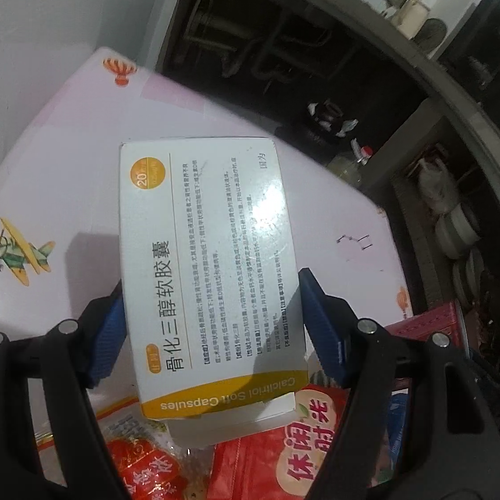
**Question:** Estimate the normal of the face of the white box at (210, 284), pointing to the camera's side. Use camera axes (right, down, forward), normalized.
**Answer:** [0.29, -0.16, -0.94]

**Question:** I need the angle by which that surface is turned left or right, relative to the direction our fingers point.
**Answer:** right by 12°

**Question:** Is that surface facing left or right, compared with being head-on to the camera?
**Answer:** right

